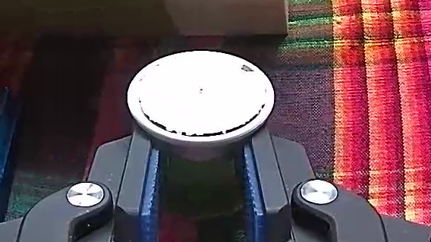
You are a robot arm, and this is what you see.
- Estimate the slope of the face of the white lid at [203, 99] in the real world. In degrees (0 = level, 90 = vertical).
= 19°
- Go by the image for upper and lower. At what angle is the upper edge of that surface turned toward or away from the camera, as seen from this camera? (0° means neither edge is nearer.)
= Away from the camera by 45°
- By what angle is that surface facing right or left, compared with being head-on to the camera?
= Left by 5°
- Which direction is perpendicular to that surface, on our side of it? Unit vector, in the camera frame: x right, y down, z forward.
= [-0.04, -0.67, -0.74]
